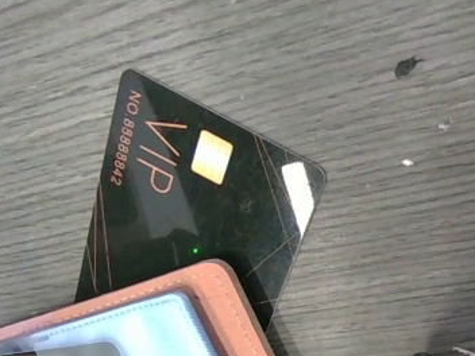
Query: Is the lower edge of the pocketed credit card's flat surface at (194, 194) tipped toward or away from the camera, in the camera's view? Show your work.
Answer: Normal (right, down, forward): x=-0.48, y=0.19, z=-0.86
Result: Away
